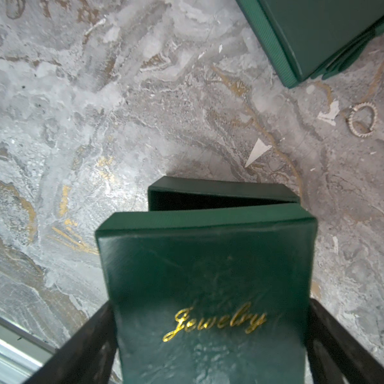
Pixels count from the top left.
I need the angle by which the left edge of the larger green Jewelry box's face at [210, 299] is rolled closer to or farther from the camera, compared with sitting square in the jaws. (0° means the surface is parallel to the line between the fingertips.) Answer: 4° closer to the camera.
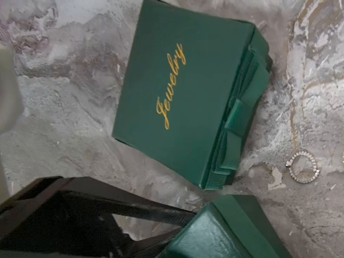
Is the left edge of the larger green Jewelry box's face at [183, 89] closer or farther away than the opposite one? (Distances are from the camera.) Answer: Farther away.
